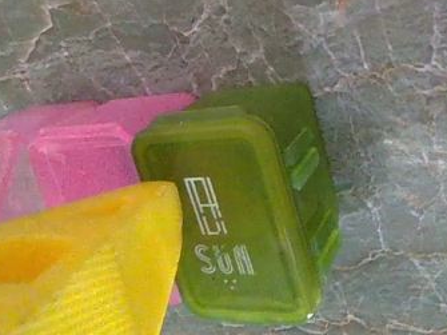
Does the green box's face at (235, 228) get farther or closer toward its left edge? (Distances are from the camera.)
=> Farther
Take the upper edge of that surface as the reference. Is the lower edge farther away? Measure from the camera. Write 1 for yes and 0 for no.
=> 1
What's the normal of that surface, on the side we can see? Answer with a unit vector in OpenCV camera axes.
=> [-0.45, 0.51, -0.73]
